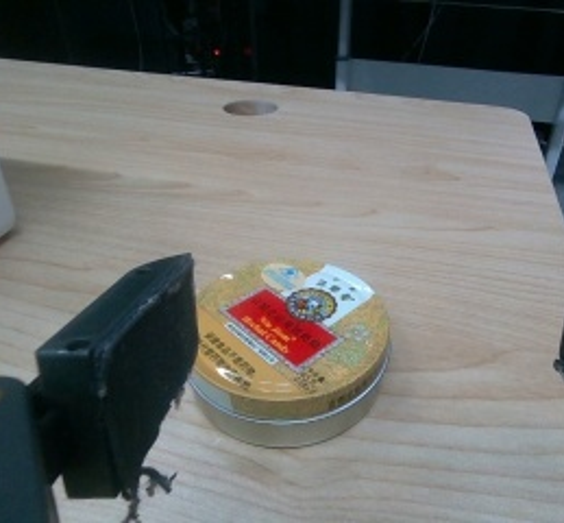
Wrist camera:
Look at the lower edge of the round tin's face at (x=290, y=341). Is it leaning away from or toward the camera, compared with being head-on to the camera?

toward

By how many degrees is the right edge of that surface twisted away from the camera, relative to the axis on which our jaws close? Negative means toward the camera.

2

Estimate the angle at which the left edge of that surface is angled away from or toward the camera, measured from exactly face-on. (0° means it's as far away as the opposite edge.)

away by 1°

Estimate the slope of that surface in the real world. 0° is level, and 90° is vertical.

1°

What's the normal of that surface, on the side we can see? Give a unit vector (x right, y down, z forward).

(-0.01, -0.81, -0.58)

